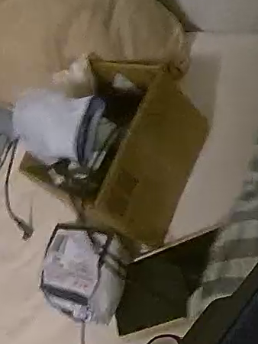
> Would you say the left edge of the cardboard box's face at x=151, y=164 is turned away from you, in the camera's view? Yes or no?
no
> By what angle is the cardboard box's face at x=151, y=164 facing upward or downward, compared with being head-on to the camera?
down by 10°
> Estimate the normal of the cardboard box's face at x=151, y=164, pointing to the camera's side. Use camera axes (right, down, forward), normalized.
[0.60, 0.14, -0.79]
